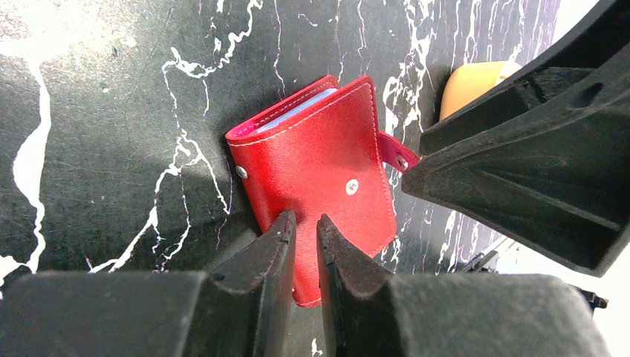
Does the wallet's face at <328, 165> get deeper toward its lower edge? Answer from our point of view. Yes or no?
yes
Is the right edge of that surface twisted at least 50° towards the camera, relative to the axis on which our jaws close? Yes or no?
no
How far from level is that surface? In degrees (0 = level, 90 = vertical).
10°
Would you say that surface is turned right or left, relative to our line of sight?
right
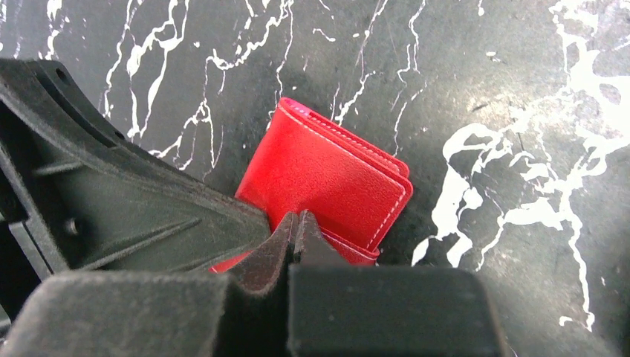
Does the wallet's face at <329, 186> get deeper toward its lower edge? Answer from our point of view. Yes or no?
yes
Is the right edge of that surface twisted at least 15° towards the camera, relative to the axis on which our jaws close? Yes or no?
yes
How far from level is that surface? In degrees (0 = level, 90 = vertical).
6°
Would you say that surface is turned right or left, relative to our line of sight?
left
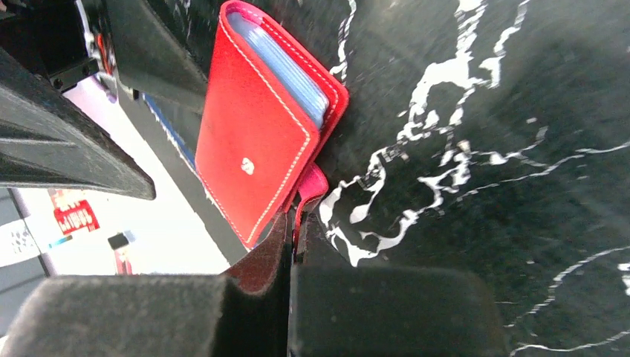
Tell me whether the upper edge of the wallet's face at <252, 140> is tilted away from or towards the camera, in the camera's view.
towards
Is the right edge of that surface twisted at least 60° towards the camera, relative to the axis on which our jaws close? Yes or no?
no
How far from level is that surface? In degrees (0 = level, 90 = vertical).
1°
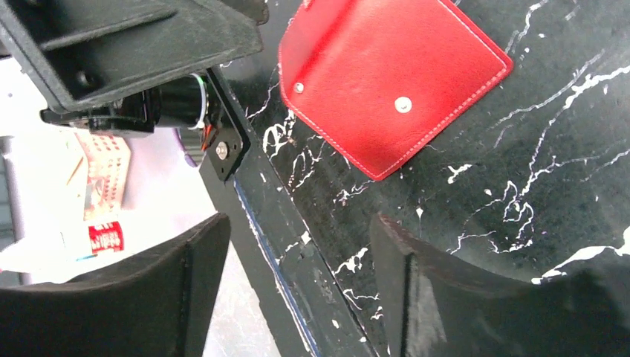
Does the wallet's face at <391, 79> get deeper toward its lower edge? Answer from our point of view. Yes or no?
yes
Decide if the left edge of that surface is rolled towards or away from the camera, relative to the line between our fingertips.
away
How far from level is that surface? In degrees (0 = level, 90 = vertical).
30°
